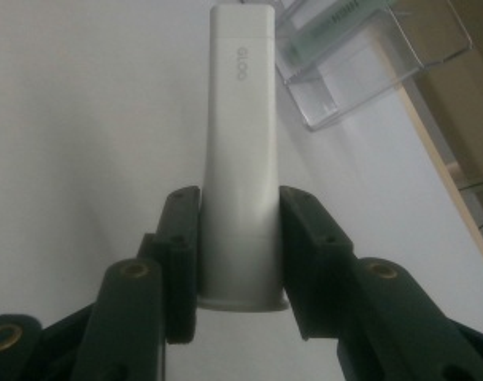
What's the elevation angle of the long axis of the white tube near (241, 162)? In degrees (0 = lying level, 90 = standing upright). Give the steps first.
Ends: lower (237, 310); upper (245, 4)
Axis, upper to lower (right, down, forward): (-0.03, 0.98, -0.21)
Up: (0.63, -0.33, -0.70)
Result: 11°
